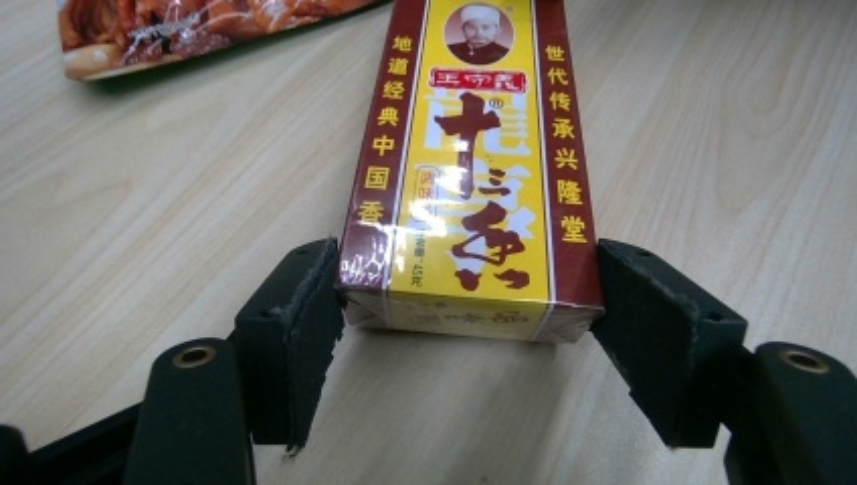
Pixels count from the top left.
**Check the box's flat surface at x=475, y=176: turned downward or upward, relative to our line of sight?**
Up.

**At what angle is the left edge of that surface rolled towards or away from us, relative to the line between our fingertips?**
0 degrees.

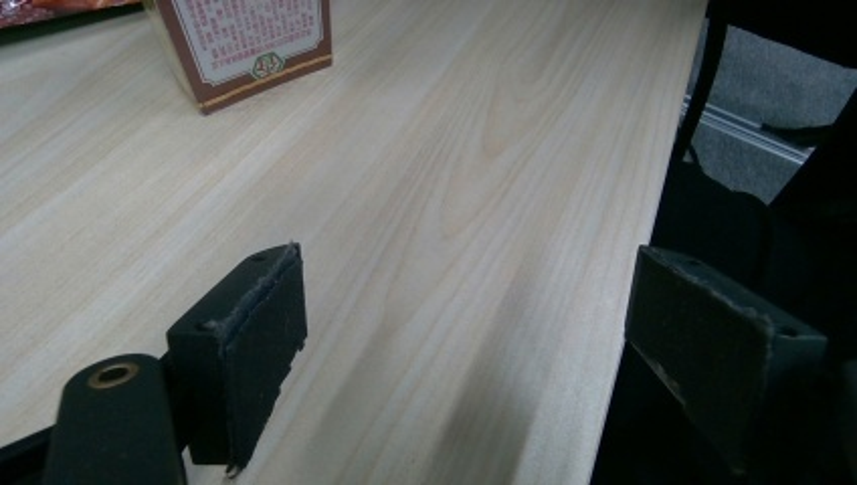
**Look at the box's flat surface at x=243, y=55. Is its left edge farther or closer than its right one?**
Closer.

